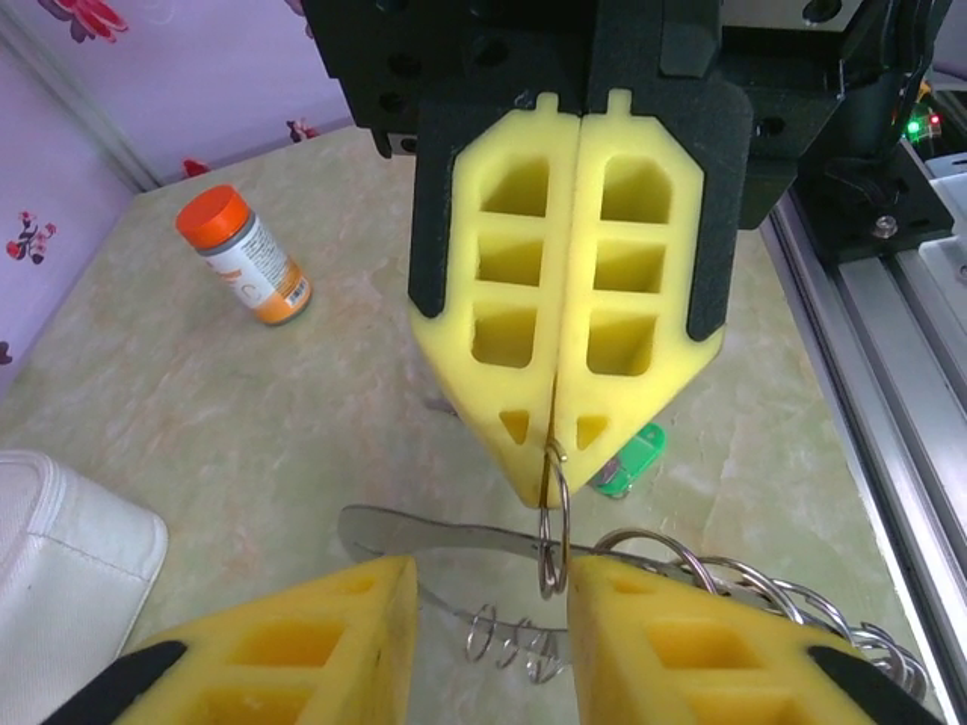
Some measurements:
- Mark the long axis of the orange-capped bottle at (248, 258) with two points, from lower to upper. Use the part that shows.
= (293, 317) and (198, 195)
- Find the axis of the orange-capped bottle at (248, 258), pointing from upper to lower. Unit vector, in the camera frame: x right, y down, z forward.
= (0.32, 0.63, 0.70)
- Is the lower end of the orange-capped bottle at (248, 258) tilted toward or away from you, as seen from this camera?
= Away
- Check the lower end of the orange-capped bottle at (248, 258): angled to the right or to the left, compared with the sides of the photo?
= Right
